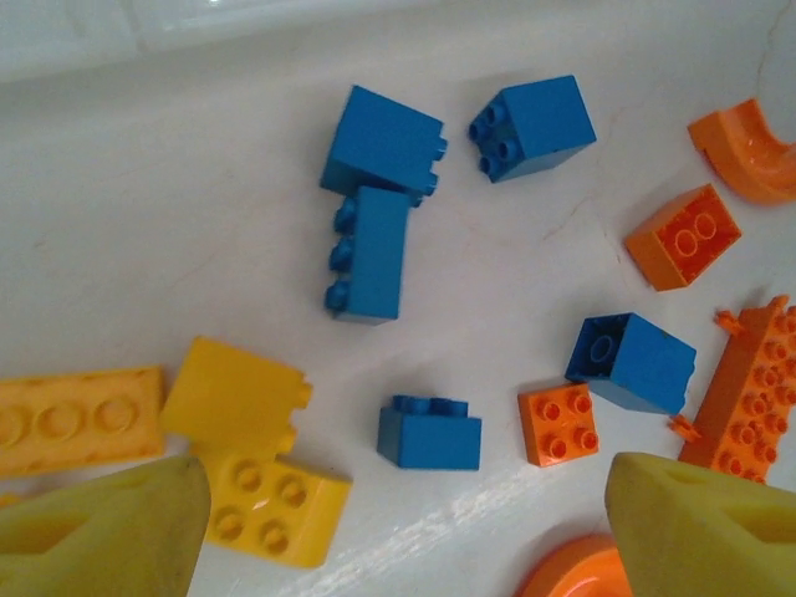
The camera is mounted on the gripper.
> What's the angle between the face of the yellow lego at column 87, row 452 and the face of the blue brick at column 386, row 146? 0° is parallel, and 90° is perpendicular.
2°
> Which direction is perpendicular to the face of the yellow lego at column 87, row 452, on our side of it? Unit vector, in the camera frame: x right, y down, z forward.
(0.31, -0.12, -0.94)
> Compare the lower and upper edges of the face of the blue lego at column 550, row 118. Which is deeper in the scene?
the upper edge
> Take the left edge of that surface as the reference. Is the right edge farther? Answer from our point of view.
yes
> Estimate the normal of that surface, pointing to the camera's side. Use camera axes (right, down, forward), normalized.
(0.28, -0.13, -0.95)
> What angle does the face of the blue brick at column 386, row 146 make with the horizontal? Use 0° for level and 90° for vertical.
0°
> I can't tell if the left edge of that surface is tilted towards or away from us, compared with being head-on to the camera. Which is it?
towards us
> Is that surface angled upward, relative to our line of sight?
yes
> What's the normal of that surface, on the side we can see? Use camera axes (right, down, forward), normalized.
(0.28, -0.12, -0.95)
